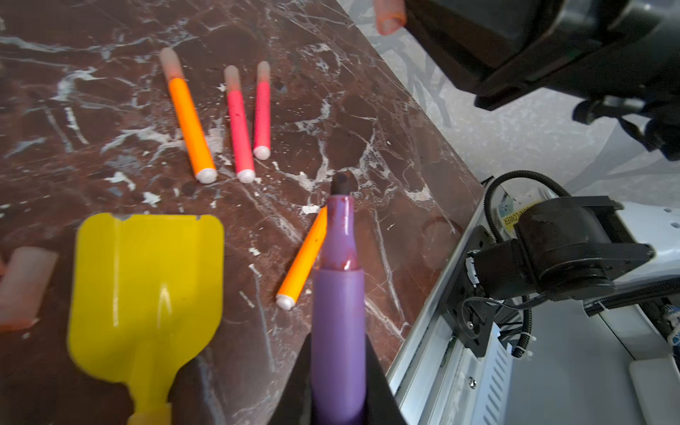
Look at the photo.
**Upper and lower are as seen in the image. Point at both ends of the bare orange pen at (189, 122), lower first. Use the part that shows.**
(209, 183) and (164, 47)

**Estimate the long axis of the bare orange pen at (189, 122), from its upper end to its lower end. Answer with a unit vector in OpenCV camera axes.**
[0.43, 0.87, -0.24]

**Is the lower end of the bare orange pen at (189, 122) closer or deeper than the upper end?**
Closer

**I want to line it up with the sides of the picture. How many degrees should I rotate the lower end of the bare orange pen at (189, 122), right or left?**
Turn it 18° left

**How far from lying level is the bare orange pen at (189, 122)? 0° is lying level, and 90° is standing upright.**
0°

